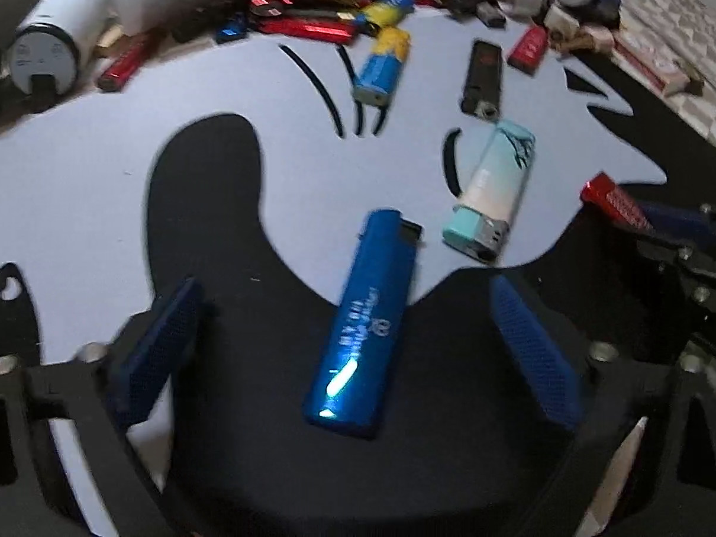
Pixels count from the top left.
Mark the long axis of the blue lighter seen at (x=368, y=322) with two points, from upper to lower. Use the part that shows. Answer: (x=396, y=210) and (x=336, y=431)
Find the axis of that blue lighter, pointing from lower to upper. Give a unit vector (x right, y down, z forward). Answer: x=0.25, y=-0.85, z=0.46
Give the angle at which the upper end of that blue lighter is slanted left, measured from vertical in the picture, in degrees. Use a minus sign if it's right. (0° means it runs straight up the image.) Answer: -15
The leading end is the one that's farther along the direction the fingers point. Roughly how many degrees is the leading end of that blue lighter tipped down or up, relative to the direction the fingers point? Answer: up by 32 degrees
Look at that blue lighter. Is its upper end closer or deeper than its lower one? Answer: deeper
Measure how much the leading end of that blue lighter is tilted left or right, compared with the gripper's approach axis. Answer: right by 19 degrees
